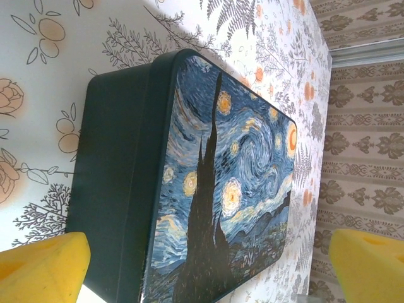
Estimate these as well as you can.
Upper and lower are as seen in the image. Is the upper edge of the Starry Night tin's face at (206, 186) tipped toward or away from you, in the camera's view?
toward
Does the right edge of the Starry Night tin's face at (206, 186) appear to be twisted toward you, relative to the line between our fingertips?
nope
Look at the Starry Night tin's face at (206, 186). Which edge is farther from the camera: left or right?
the right edge
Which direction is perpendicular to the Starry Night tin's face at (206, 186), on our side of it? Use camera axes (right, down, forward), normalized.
[0.78, 0.08, -0.62]
